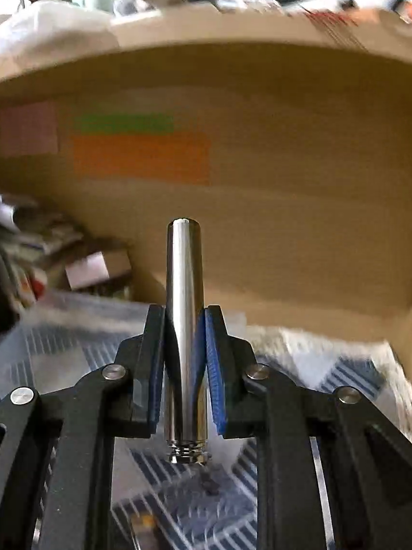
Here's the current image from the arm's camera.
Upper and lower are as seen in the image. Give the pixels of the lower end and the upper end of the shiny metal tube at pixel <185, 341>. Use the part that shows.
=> <186, 463> and <183, 218>
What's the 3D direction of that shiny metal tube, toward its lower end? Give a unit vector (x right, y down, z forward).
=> x=0.05, y=0.92, z=-0.39
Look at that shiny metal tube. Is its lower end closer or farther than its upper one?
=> closer
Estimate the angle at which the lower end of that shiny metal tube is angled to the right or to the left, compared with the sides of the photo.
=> 1° right
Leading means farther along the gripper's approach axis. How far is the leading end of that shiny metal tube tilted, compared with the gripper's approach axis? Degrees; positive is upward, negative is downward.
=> 46
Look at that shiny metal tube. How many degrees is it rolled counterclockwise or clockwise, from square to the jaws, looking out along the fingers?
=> 1° CCW
